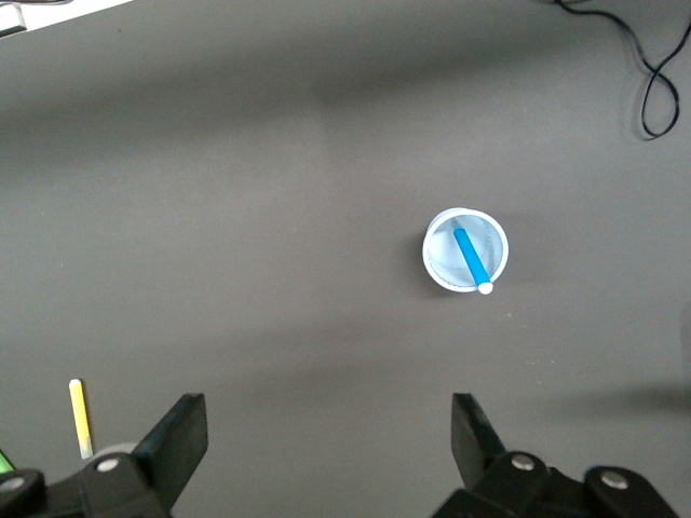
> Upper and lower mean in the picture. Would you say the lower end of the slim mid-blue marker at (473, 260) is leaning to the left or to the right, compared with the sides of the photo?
Right
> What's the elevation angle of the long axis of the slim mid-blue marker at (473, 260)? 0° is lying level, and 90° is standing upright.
52°
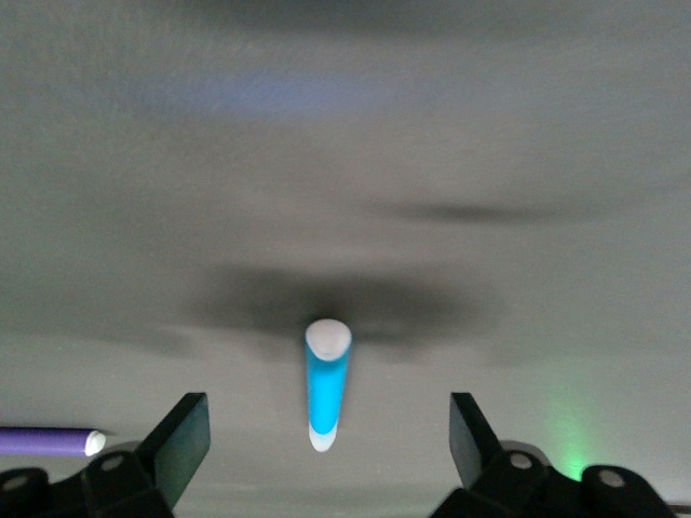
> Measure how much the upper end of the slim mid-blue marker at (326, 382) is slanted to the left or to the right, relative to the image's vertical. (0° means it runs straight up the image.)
5° right
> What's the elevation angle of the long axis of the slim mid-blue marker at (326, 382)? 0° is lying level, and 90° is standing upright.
2°
